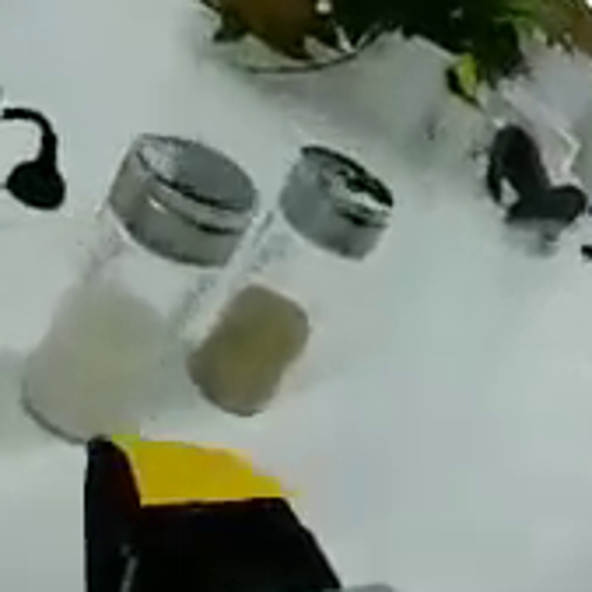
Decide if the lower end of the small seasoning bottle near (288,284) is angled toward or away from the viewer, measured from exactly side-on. away from the viewer
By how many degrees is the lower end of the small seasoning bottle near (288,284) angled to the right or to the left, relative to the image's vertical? 32 degrees to the left
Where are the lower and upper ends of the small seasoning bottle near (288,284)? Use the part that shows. (210,399) and (356,162)
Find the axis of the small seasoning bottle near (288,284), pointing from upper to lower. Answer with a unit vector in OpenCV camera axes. [-0.50, 0.74, 0.44]
